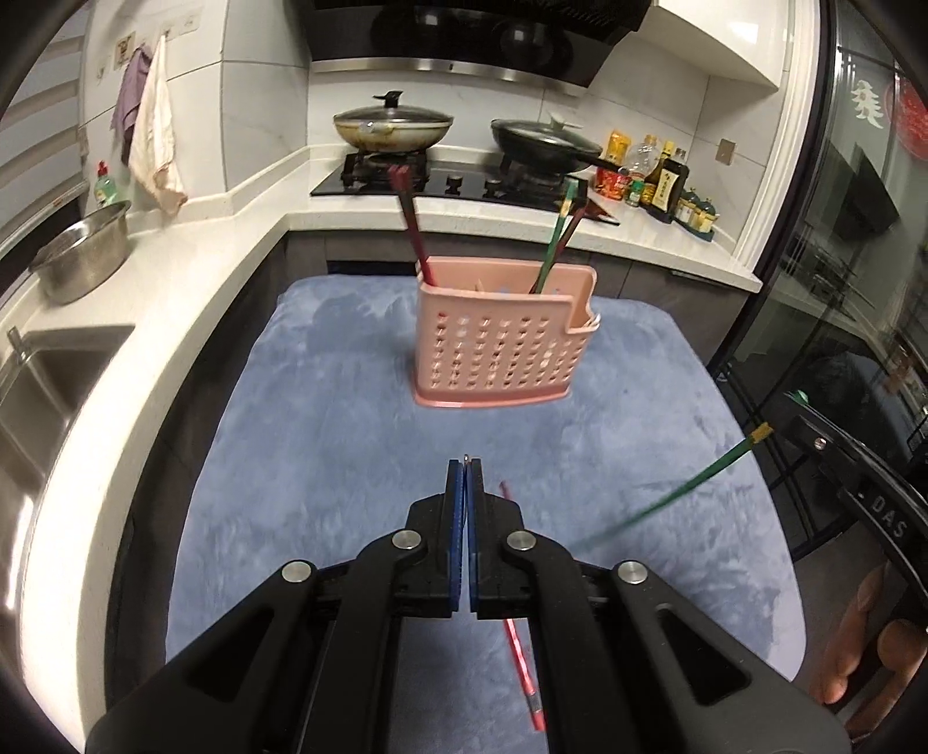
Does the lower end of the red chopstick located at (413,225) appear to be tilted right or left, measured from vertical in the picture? right
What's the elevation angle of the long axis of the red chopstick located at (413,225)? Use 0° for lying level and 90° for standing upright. 71°
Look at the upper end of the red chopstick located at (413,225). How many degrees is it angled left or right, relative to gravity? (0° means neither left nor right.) left by 16°
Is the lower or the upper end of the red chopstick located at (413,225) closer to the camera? upper
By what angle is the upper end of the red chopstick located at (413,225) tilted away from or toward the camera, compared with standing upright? toward by 11°
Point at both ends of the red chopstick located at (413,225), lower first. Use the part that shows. (429,286) and (396,164)
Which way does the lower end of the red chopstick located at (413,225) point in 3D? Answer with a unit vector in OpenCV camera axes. [0.13, 0.53, 0.84]
